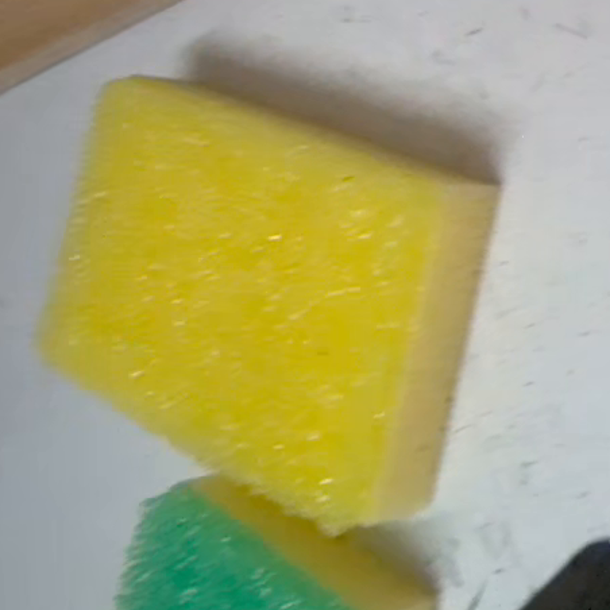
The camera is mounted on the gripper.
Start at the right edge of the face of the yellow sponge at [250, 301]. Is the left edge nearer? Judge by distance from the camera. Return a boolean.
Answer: false
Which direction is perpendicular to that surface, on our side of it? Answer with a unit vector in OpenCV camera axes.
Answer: [-0.84, 0.05, -0.55]
